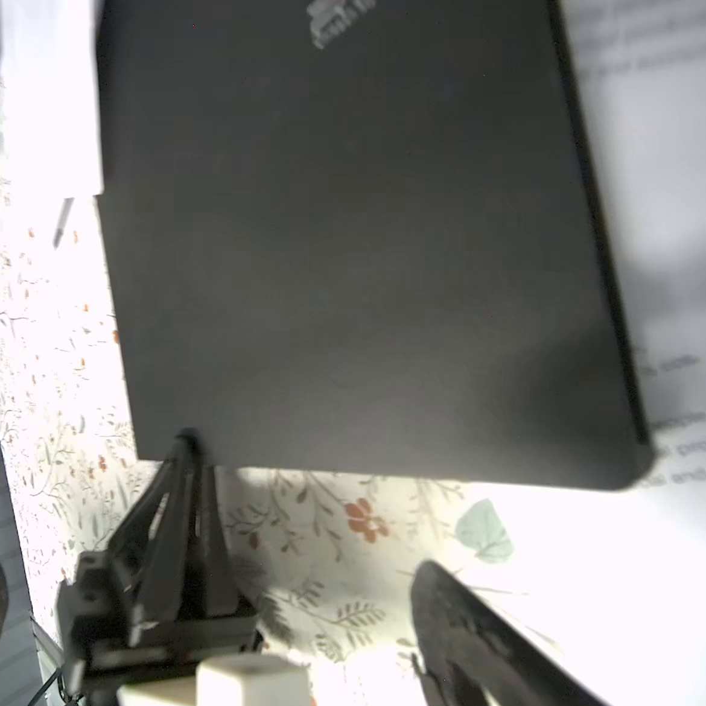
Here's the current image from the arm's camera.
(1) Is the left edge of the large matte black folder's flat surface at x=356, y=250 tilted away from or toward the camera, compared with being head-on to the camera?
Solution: away
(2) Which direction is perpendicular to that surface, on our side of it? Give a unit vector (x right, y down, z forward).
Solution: [-0.50, 0.15, -0.85]
